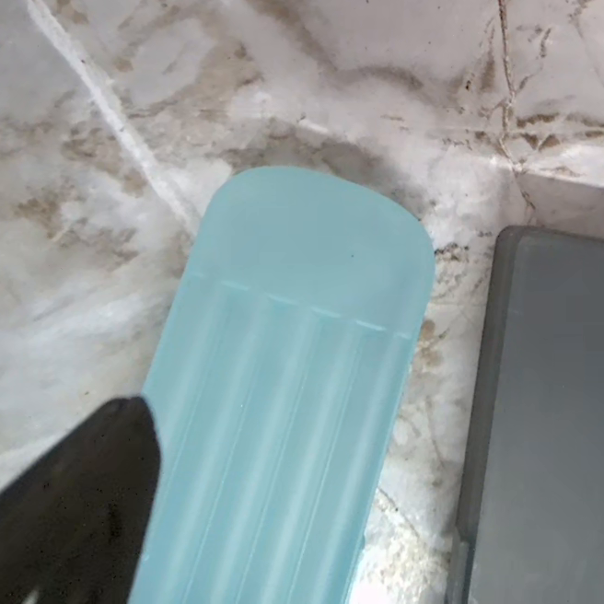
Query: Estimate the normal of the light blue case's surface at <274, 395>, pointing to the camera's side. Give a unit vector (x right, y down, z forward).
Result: [-0.06, 0.26, -0.96]
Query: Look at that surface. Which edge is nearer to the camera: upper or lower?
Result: upper
